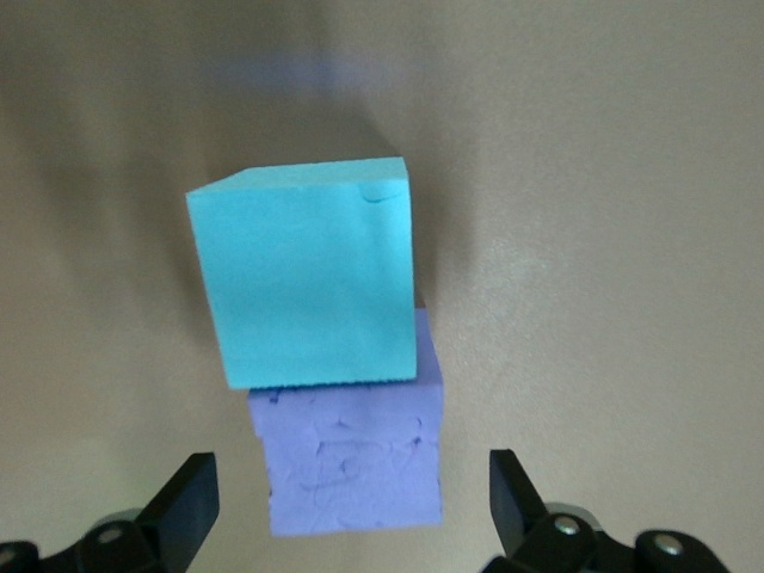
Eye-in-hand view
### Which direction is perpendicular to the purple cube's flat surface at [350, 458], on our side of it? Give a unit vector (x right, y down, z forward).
(-0.01, 0.28, -0.96)

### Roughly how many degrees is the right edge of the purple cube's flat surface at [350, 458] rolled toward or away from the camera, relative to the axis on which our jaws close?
1° toward the camera

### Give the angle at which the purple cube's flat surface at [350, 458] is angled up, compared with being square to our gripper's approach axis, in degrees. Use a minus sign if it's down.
-10

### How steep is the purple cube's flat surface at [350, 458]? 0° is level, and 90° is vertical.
4°

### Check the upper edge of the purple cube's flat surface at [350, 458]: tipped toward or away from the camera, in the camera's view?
toward the camera

